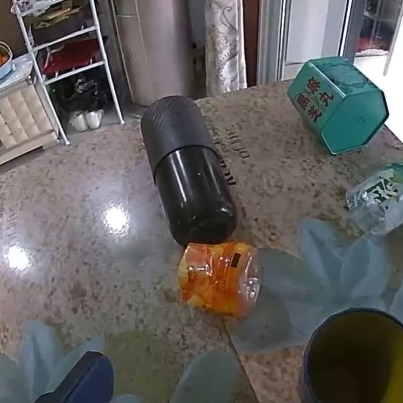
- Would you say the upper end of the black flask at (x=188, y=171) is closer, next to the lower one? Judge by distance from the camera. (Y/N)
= N
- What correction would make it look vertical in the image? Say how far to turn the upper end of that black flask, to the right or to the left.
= turn it right by 18°
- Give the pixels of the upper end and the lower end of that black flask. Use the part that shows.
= (x=164, y=97) and (x=213, y=245)
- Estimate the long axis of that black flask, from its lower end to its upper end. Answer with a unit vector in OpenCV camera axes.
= (-0.29, -0.81, 0.51)
